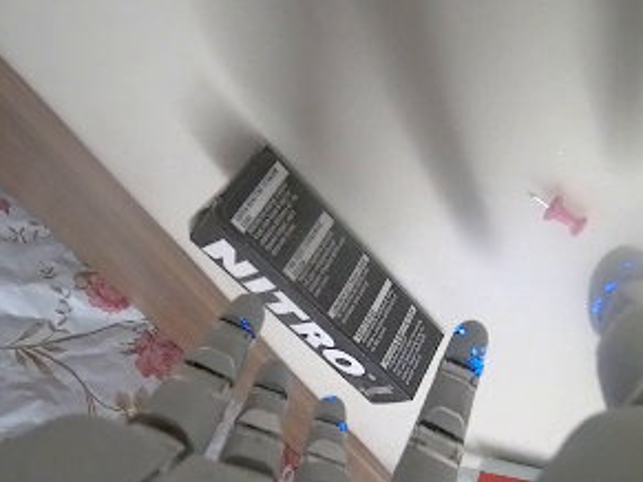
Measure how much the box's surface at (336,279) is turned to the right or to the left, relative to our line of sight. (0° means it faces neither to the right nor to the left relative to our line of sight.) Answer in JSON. {"direction": "right", "degrees": 30}
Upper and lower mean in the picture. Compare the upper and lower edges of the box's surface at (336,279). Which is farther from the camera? The upper edge.
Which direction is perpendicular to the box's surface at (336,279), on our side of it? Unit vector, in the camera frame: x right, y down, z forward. x=0.47, y=-0.28, z=-0.84
